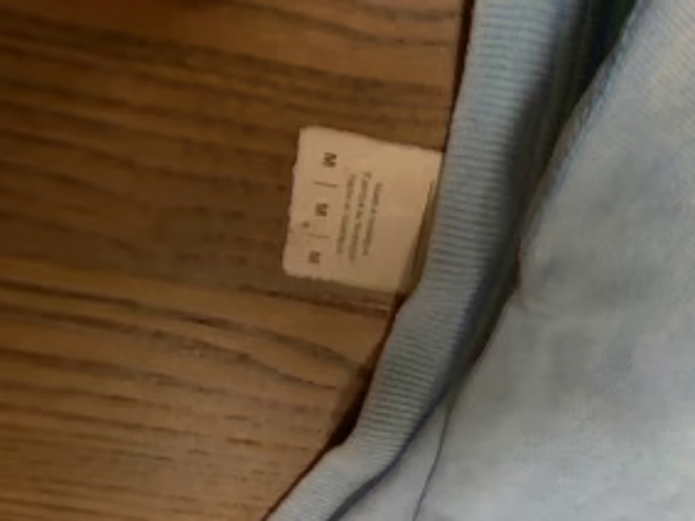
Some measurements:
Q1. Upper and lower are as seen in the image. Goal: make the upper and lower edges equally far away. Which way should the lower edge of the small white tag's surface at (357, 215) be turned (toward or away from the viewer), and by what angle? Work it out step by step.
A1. Normal (right, down, forward): x=-0.02, y=0.40, z=-0.92
Result: Turn it 21 deg toward the viewer

